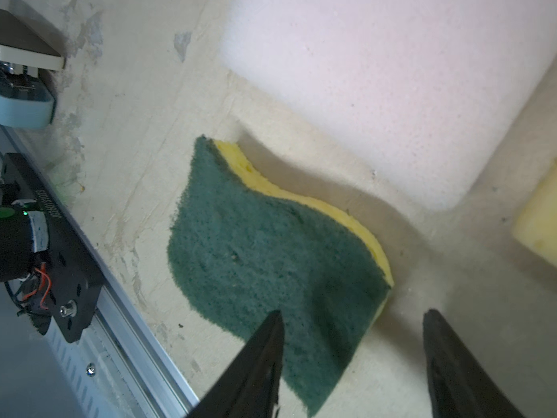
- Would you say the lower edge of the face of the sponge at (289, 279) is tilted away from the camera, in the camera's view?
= Yes.
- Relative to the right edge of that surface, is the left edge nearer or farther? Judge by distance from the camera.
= Farther.
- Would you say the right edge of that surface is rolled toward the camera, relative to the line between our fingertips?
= Yes.
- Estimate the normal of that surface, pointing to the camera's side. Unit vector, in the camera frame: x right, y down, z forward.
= x=-0.62, y=0.15, z=-0.77
